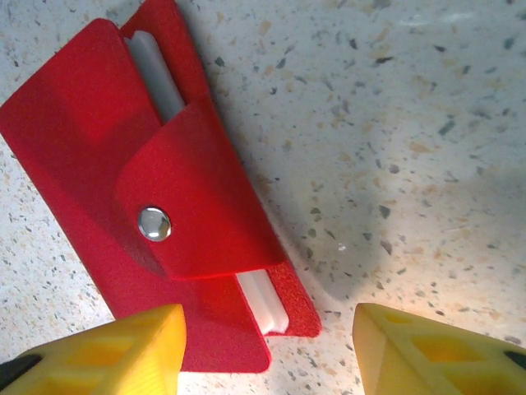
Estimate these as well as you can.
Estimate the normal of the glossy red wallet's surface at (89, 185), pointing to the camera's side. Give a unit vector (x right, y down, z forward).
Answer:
x=-0.39, y=0.36, z=-0.85
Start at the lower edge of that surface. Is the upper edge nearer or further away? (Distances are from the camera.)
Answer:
nearer
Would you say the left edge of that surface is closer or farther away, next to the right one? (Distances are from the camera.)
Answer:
farther away
